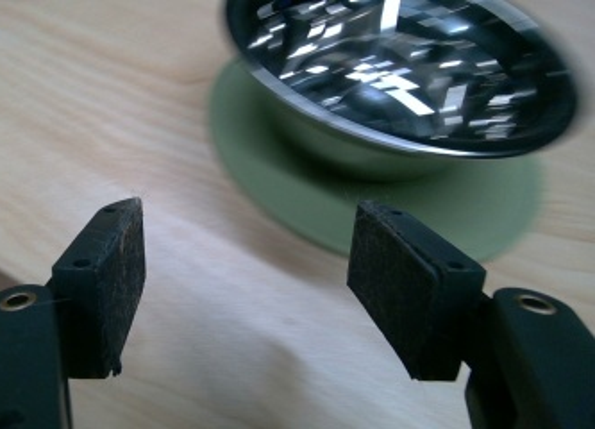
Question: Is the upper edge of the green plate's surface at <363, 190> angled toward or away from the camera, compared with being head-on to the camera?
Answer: away

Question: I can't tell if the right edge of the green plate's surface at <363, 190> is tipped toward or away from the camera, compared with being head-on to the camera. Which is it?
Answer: away

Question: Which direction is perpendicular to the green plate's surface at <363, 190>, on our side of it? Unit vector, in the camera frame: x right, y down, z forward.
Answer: (0.24, -0.57, -0.79)

